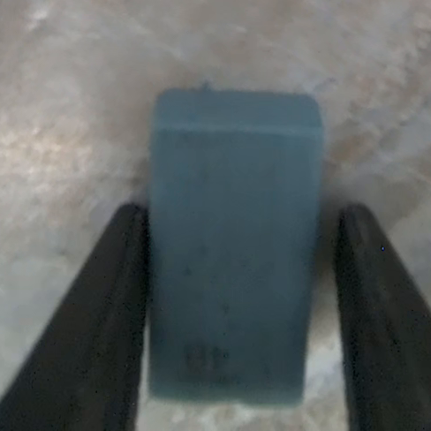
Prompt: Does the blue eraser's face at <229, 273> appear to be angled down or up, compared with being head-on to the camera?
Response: Down

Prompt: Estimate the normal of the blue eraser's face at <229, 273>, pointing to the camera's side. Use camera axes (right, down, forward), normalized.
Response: x=-0.02, y=0.56, z=-0.83

